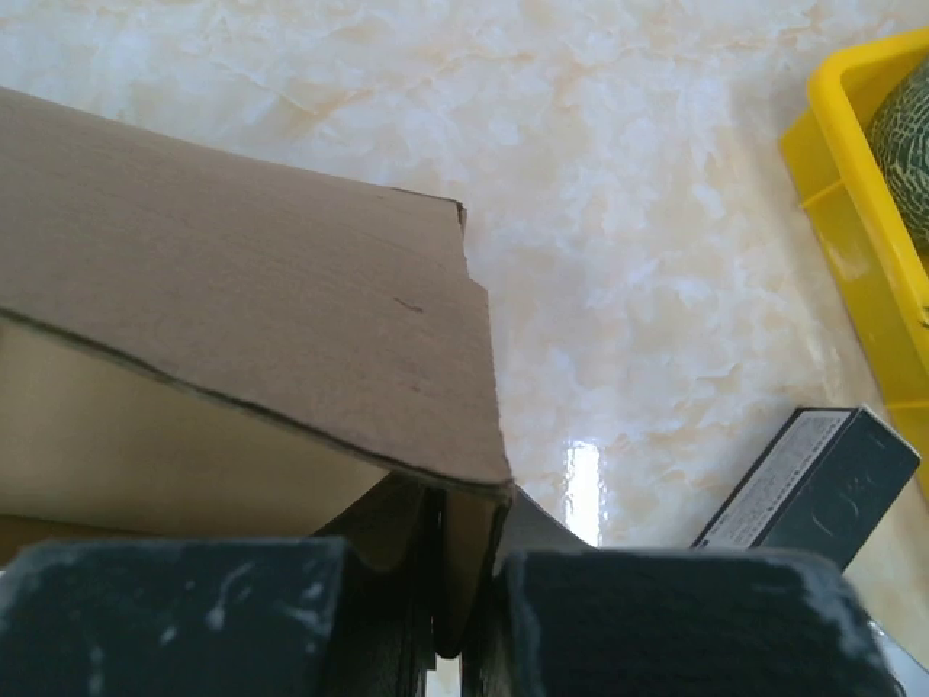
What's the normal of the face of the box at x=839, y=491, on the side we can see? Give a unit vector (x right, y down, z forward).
x=0.03, y=-0.16, z=-0.99

